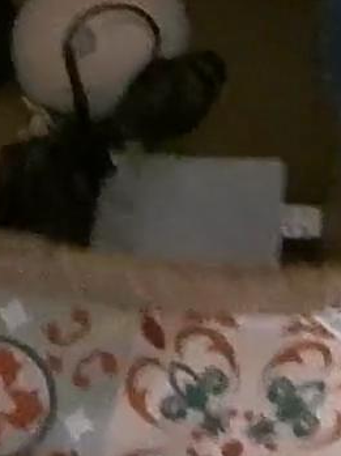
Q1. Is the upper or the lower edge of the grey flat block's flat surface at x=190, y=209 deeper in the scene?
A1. Upper.

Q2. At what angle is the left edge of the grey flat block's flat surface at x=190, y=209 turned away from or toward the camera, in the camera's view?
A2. 0°.

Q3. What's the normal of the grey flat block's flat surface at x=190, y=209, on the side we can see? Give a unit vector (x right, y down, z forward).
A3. [-0.02, -0.18, -0.98]

